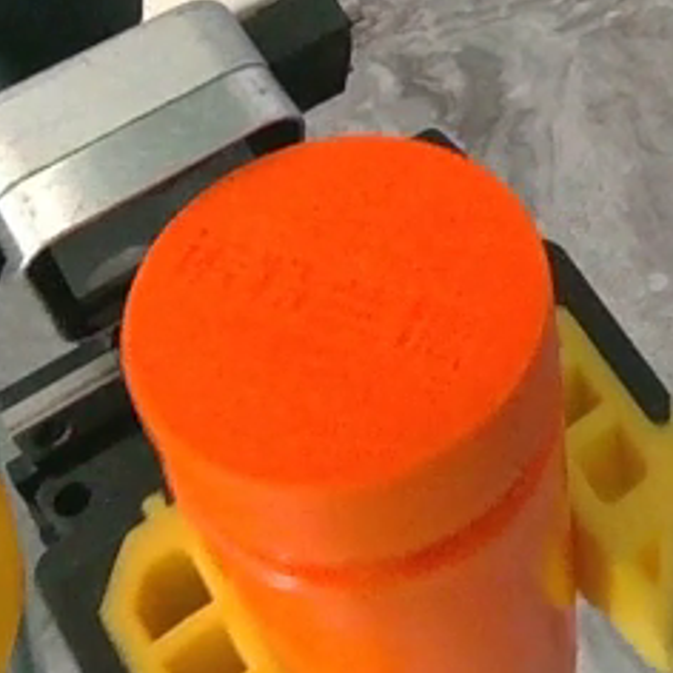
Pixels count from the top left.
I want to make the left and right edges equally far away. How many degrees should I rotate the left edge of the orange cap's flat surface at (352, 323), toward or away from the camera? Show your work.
Normal (right, down, forward): [-0.15, -0.49, -0.86]
Result: turn it 9 degrees toward the camera
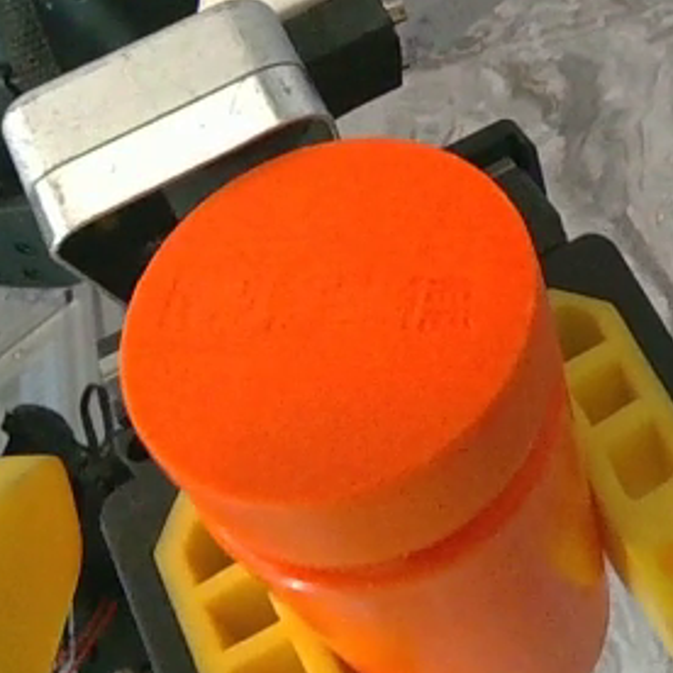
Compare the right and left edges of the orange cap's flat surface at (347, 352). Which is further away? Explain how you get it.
Normal (right, down, forward): [-0.26, -0.41, -0.87]
Result: the left edge
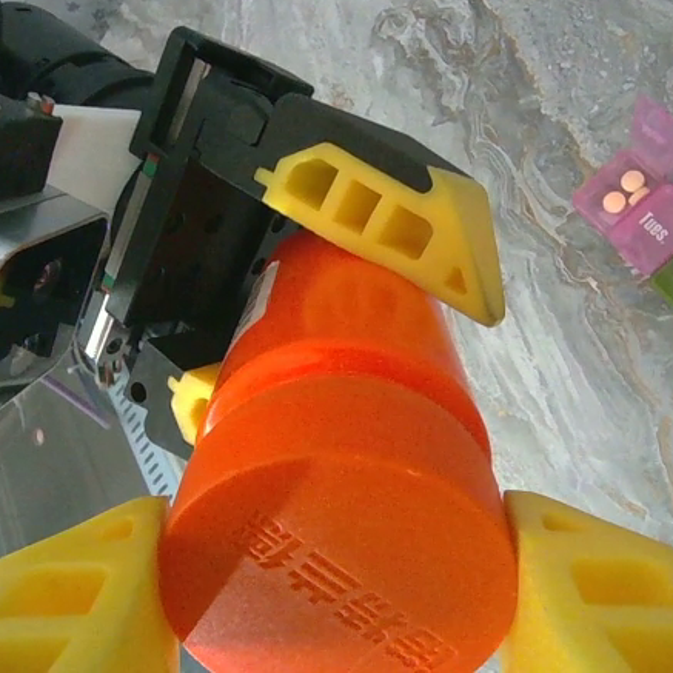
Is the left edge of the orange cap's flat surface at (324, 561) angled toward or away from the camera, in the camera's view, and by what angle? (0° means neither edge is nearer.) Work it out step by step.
Normal (right, down, forward): [-0.03, 0.42, -0.91]
Result: 4 degrees away from the camera
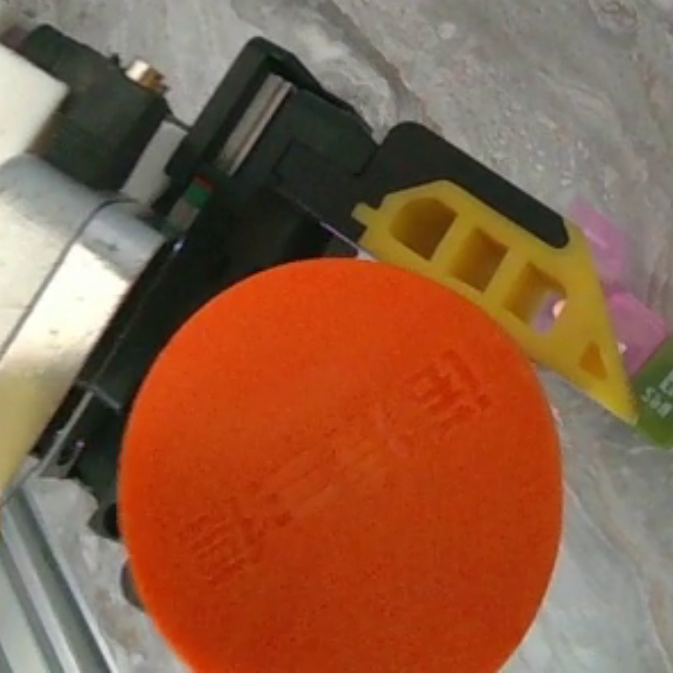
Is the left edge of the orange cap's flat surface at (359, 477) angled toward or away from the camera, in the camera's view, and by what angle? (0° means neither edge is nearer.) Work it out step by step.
Normal (right, down, forward): [-0.11, 0.03, -0.99]
Result: 5 degrees away from the camera
